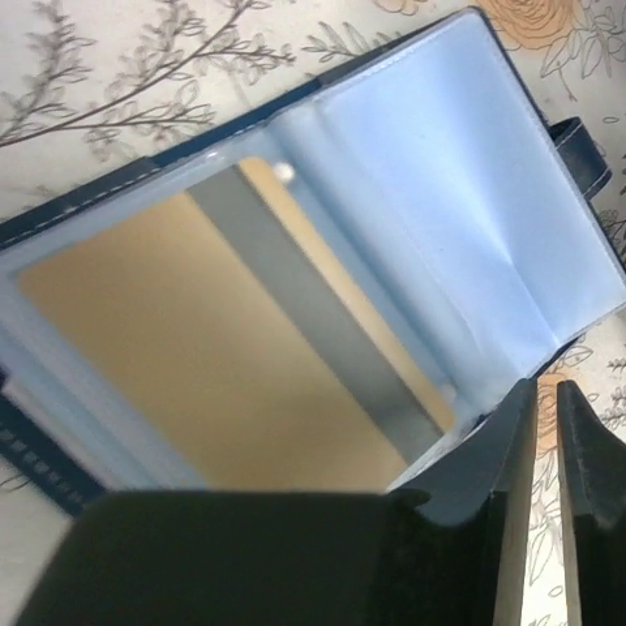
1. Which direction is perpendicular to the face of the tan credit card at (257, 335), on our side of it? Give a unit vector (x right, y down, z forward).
[0.14, 0.00, -0.99]
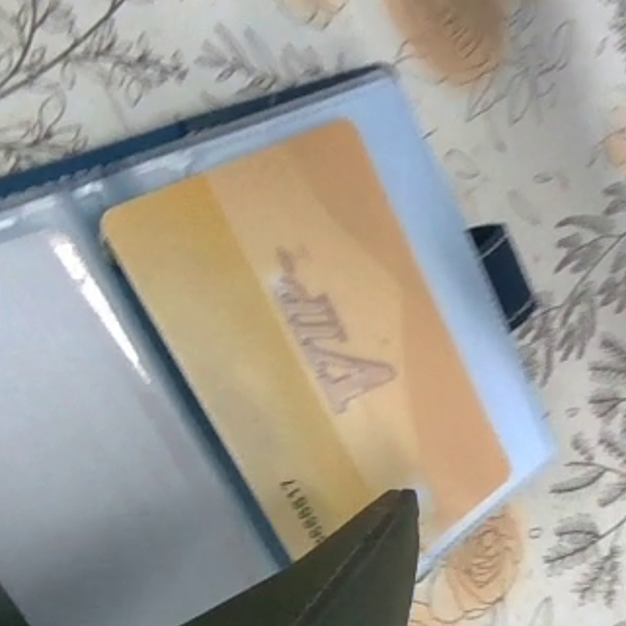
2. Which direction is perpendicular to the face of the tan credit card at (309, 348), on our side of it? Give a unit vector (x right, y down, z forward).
[0.52, -0.10, -0.85]
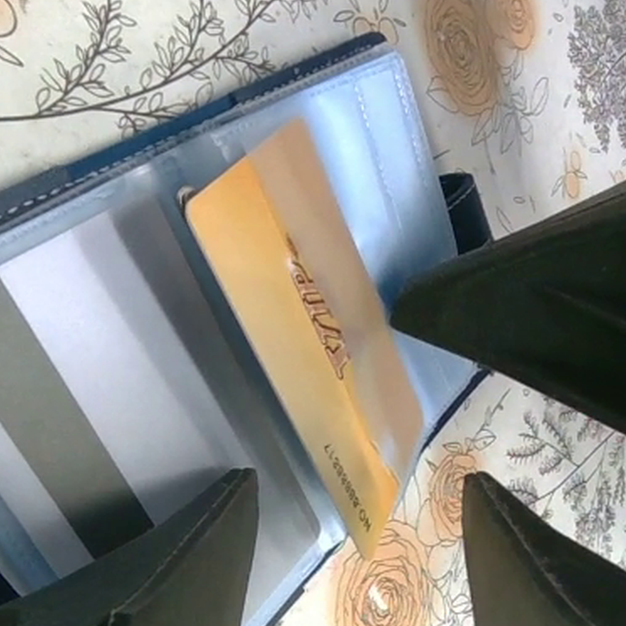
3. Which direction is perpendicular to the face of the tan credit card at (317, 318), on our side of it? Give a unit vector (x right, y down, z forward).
[0.83, -0.20, -0.52]
